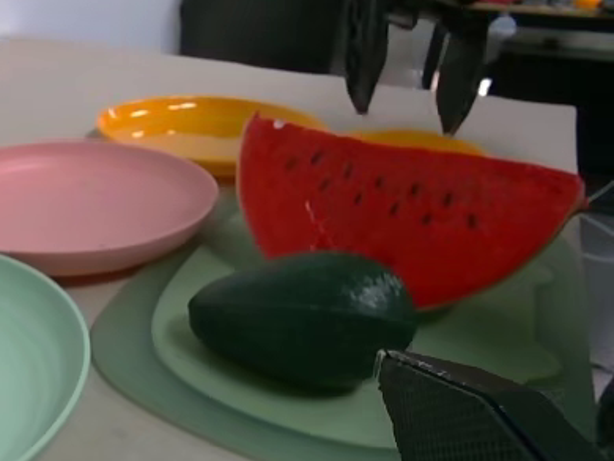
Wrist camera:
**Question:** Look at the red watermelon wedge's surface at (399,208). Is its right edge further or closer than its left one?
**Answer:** closer

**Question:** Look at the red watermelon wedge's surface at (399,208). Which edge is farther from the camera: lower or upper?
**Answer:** upper

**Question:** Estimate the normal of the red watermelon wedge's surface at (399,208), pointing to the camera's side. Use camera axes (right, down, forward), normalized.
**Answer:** [-0.29, -0.15, -0.94]

